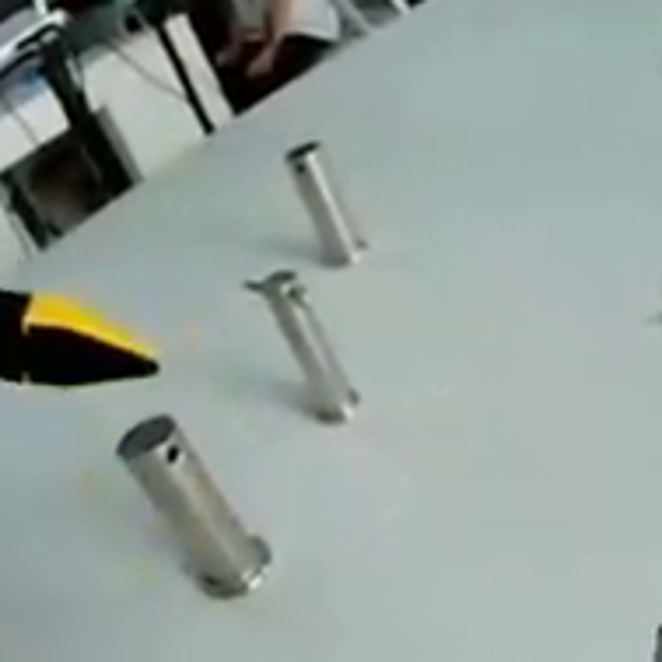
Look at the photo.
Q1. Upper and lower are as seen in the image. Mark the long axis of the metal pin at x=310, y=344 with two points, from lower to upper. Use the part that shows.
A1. x=345, y=419 and x=274, y=270

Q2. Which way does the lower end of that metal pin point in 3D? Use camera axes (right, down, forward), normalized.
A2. [0.35, 0.77, 0.53]

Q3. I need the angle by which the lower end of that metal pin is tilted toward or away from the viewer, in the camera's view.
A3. 33° away from the viewer

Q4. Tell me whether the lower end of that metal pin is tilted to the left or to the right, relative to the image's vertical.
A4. to the right

